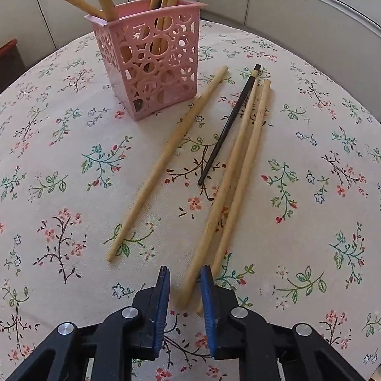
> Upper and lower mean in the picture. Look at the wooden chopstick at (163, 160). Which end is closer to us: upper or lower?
the lower end
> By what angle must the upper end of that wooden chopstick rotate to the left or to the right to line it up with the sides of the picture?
turn it to the left by 31°
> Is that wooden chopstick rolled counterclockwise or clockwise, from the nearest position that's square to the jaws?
clockwise
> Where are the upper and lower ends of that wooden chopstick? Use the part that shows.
(226, 66) and (108, 261)
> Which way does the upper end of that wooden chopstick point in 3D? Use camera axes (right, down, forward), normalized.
x=0.40, y=-0.82, z=0.42
